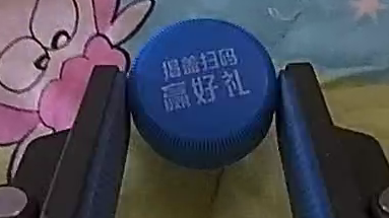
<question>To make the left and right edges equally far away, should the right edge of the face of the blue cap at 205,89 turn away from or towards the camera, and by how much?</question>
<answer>Turn it away from the camera by 1 degree</answer>
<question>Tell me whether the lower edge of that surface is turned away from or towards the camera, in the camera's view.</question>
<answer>Towards</answer>
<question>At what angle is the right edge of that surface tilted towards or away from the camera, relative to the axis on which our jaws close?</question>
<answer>Towards by 1 degree</answer>
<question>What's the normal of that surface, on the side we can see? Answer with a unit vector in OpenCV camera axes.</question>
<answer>[-0.03, -0.39, -0.92]</answer>
